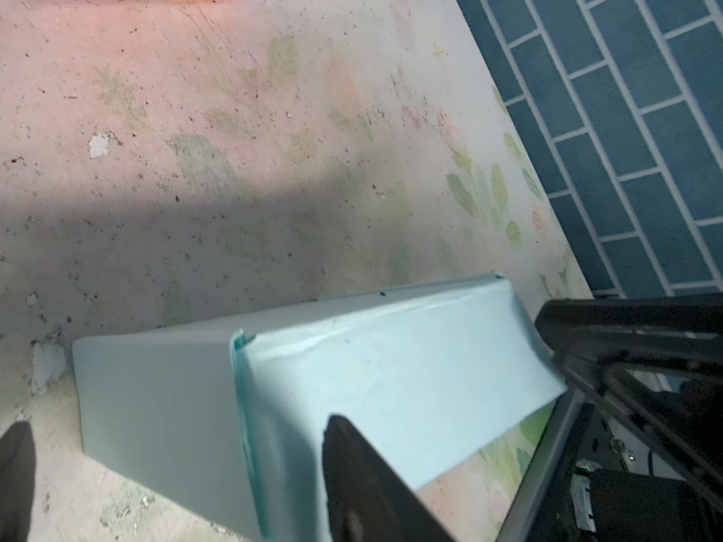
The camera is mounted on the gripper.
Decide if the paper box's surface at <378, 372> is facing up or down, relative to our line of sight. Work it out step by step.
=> Normal (right, down, forward): (0.78, -0.24, -0.58)
Result: Up
